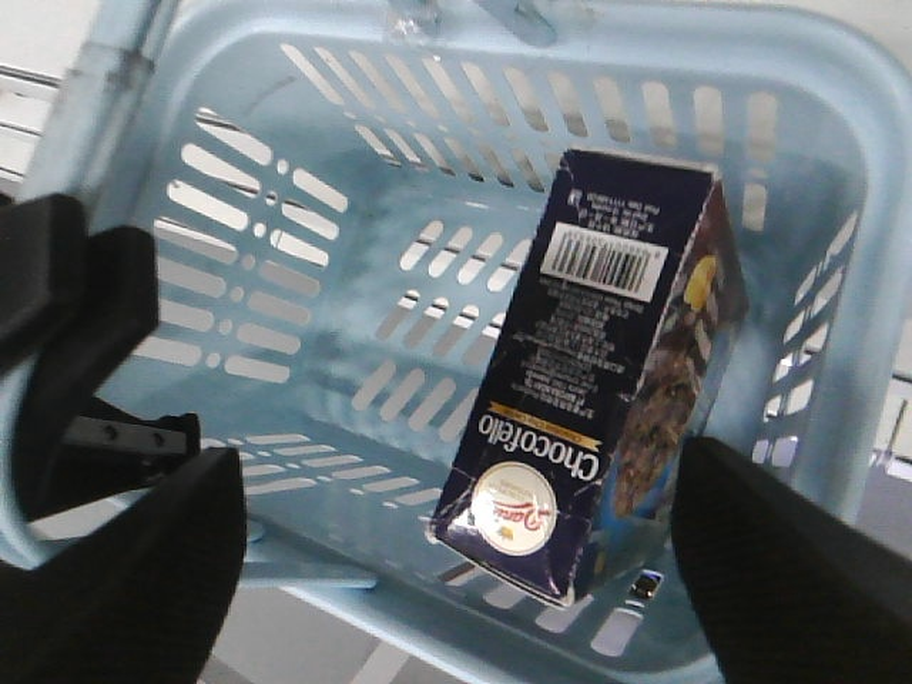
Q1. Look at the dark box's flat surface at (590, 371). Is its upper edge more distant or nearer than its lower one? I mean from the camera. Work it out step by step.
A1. Normal (right, down, forward): (-0.36, -0.19, -0.91)
Result: More distant

